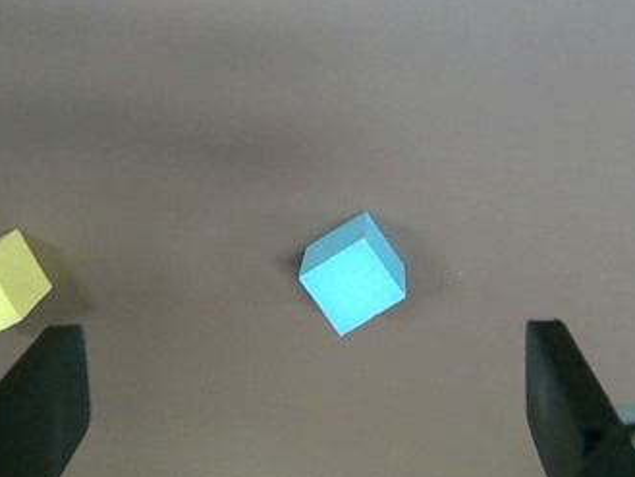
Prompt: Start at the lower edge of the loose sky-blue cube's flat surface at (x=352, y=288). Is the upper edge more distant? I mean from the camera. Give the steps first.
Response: Normal (right, down, forward): [-0.09, 0.38, -0.92]
Result: no

